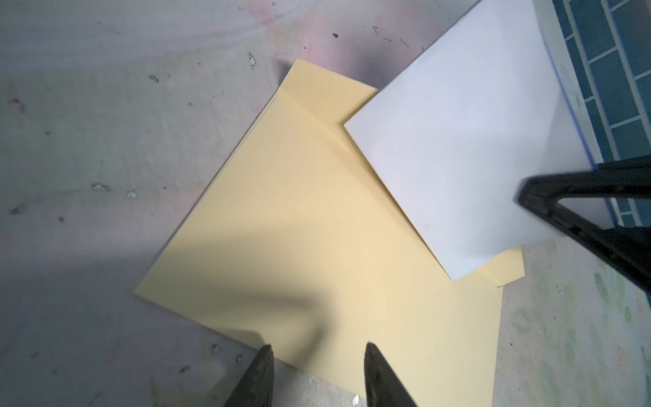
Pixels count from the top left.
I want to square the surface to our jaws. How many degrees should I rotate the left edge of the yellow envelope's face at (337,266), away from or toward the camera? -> Turn it 26° away from the camera.
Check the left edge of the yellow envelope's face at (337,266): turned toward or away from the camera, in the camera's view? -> Toward.
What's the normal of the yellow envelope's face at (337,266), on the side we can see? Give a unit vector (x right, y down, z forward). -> (0.48, -0.24, -0.84)
